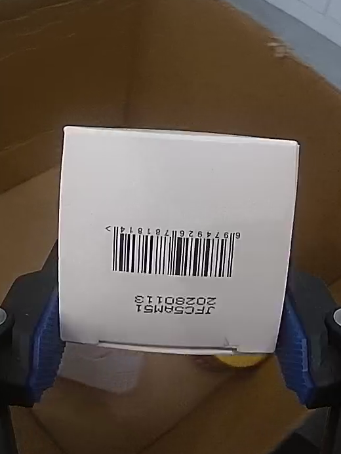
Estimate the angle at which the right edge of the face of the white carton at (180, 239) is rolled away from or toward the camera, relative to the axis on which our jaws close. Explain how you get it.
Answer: Normal (right, down, forward): x=-0.02, y=0.16, z=-0.99
Line between the fingertips: x=1.00, y=0.00, z=0.02
Result: toward by 3°
